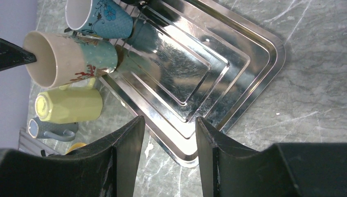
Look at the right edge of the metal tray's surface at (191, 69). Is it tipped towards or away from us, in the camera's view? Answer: Towards us
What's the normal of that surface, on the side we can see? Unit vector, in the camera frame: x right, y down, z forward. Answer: [-0.48, 0.01, -0.88]
